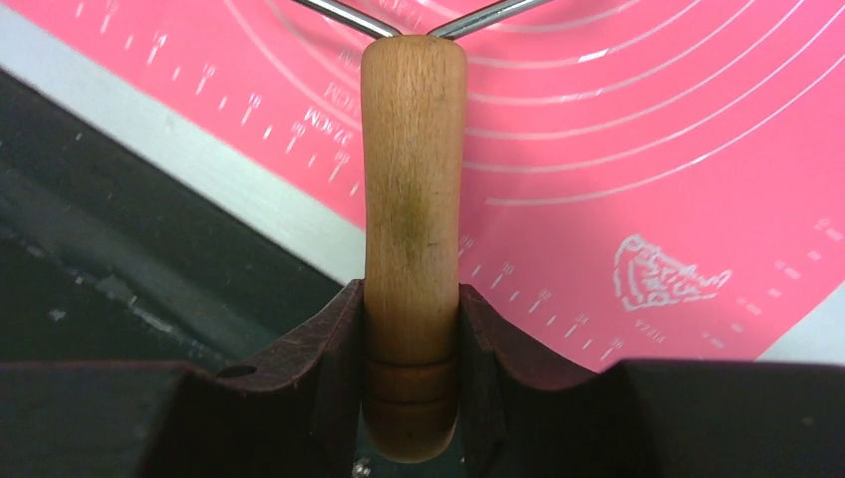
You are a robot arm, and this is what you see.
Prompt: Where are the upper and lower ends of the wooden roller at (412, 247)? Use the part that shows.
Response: (420, 35) and (404, 462)

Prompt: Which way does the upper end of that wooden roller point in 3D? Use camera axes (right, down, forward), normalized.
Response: (0.04, -0.99, -0.13)

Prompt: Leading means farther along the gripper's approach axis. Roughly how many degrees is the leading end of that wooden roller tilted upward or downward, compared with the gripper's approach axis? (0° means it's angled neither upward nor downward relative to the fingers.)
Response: 48° up

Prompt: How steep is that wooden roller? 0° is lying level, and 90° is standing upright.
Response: 11°

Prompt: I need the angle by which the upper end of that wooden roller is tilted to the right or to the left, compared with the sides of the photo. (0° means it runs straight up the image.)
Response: 2° right

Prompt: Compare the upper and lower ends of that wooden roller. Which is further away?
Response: lower

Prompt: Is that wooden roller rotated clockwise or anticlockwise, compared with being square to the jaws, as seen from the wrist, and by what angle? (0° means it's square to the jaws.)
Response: 3° clockwise

